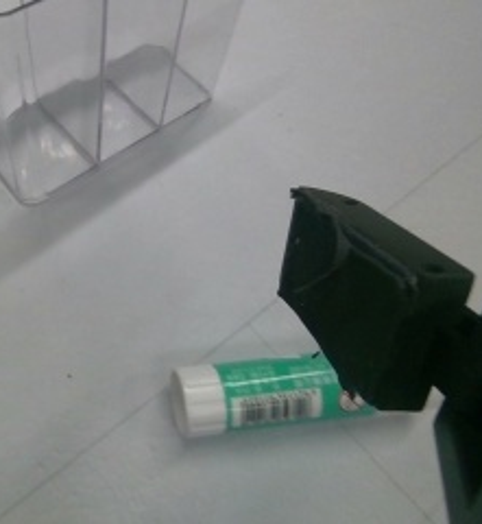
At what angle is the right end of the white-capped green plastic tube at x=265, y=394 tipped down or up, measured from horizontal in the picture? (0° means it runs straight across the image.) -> up by 2 degrees
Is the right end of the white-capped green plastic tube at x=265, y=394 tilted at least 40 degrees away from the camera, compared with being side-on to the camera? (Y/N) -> N
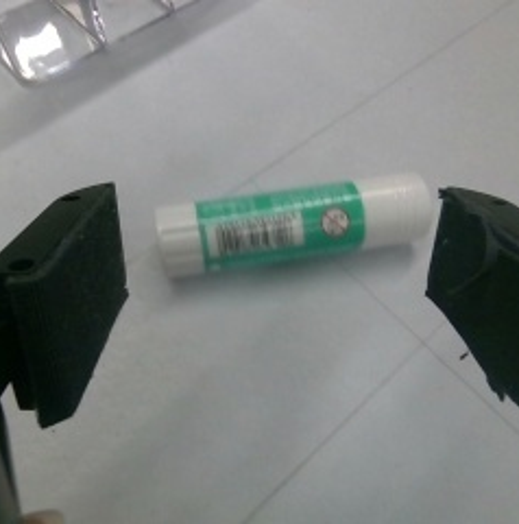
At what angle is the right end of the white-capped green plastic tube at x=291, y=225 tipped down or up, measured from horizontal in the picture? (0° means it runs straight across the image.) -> up by 9 degrees
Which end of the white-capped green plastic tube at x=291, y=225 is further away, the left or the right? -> right
